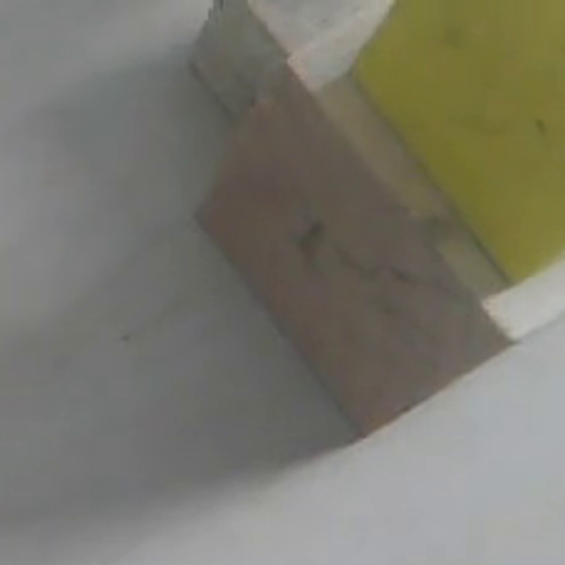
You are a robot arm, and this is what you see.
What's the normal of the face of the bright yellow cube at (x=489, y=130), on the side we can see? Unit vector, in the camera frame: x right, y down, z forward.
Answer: [-0.76, 0.48, -0.44]
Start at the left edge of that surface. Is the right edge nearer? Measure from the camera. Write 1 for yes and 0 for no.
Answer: 1
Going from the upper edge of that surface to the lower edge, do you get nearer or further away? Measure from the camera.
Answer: Further away
